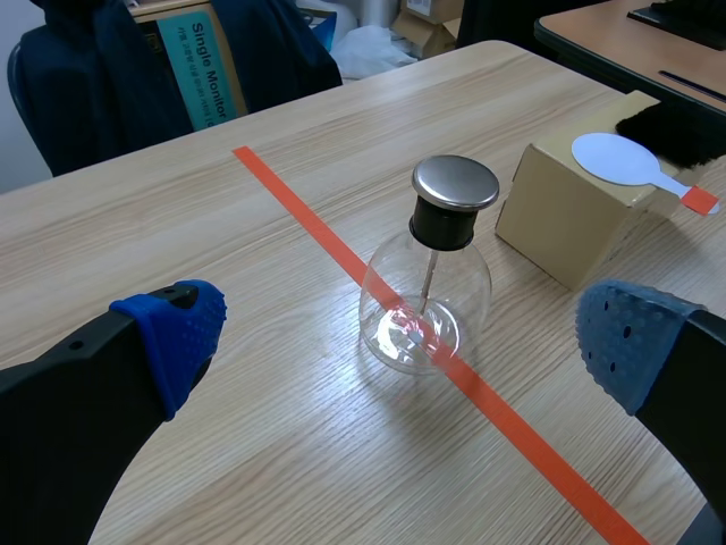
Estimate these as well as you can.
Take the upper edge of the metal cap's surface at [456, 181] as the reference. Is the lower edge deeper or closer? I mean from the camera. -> closer
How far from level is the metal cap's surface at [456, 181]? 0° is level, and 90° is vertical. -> 2°
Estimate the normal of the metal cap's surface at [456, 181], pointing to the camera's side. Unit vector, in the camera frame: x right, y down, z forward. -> x=0.06, y=-0.65, z=-0.76
